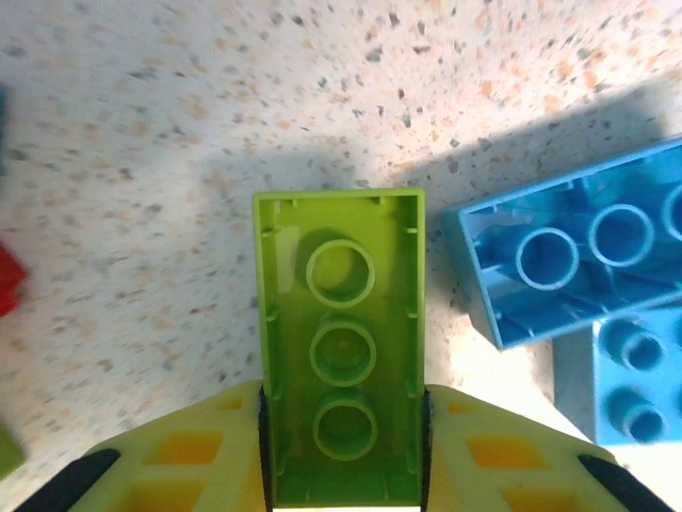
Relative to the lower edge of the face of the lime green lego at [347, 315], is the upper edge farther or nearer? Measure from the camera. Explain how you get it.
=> Normal (right, down, forward): x=-0.03, y=0.12, z=-0.99
Result: nearer
